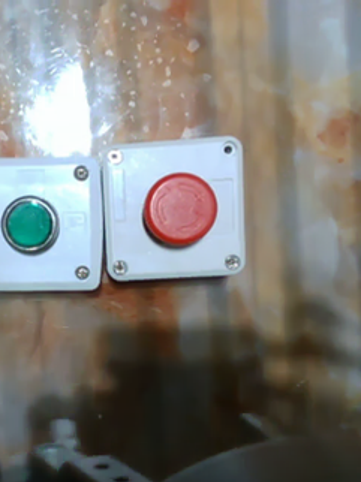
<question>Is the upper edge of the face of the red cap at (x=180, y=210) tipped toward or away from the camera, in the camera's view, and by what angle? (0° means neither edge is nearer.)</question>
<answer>0°.</answer>
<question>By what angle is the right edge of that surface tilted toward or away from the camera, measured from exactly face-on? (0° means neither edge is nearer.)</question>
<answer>Away from the camera by 8°.</answer>
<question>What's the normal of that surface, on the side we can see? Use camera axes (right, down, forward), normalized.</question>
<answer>(0.14, 0.04, -0.99)</answer>
